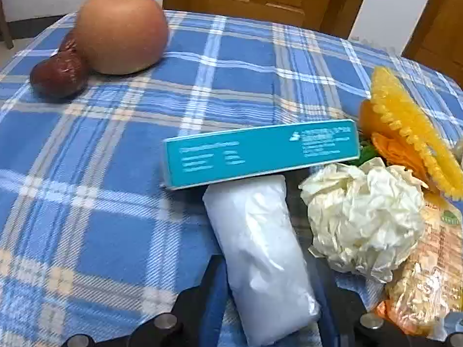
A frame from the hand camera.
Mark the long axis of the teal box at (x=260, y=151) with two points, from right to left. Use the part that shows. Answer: (x=358, y=137) and (x=162, y=168)
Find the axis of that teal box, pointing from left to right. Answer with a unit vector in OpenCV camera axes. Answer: [0.95, -0.18, 0.24]
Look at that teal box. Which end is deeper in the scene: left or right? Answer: right
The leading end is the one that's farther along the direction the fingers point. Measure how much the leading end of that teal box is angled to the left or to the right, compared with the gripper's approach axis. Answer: 67 degrees right
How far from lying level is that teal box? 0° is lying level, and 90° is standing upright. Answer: 2 degrees
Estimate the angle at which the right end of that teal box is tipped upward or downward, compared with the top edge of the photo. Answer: 9 degrees up
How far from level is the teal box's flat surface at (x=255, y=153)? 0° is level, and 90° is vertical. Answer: 34 degrees
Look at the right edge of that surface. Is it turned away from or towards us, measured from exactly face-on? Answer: away
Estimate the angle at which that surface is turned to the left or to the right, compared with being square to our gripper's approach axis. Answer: 21 degrees right
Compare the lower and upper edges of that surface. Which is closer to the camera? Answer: lower
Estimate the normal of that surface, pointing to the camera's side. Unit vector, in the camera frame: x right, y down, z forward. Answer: [0.22, -0.11, -0.97]
